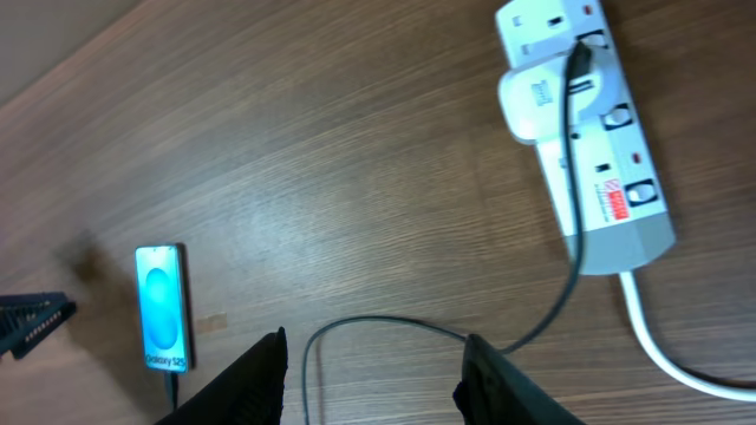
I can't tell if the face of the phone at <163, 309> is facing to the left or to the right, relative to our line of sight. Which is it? Left
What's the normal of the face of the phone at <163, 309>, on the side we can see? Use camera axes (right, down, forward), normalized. x=-0.37, y=0.04, z=-0.93
